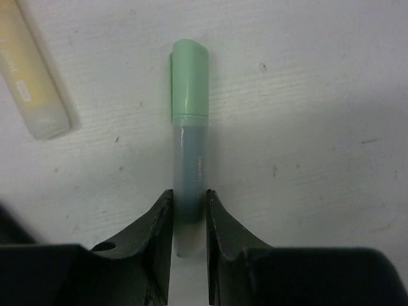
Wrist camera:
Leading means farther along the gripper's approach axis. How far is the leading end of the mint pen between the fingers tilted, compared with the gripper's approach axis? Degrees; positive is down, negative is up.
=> -43
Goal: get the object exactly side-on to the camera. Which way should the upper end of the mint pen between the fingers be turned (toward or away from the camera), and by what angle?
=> 0°.
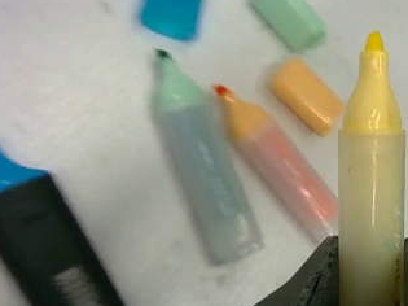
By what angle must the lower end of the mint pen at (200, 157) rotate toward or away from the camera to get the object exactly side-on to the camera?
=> Turn it away from the camera by 9°.
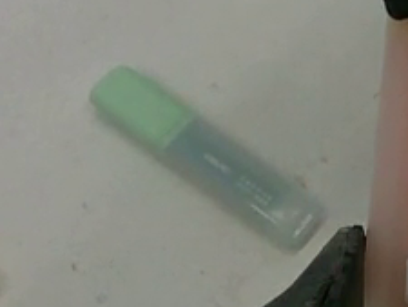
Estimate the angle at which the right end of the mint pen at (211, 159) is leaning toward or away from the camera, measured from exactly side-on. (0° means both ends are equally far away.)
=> Toward the camera by 16°.
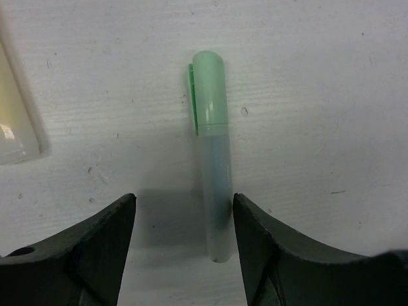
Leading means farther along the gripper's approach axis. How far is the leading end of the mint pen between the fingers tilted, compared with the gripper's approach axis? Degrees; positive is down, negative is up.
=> -50
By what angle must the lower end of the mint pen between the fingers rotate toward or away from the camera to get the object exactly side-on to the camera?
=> Turn it toward the camera by 9°.
